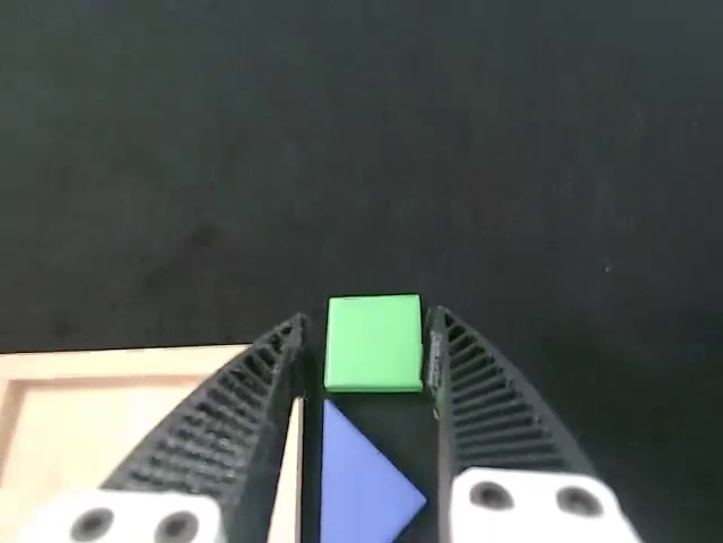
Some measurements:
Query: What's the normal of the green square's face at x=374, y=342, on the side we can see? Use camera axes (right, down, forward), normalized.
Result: x=-0.10, y=-0.37, z=-0.92
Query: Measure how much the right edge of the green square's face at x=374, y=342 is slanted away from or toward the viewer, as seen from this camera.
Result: Toward by 5°.
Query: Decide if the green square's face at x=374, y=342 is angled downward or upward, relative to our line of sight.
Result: Up.
